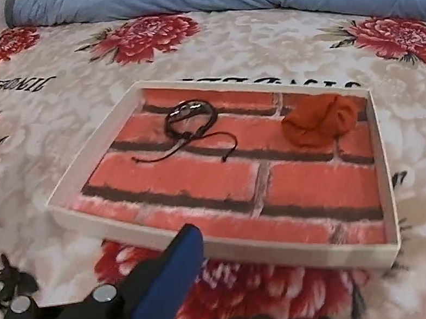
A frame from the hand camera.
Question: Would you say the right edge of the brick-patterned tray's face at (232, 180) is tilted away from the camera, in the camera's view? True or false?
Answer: False

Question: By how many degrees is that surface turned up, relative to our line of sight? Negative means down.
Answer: 44

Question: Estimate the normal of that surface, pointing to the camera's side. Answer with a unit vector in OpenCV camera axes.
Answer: (-0.15, -0.73, -0.67)

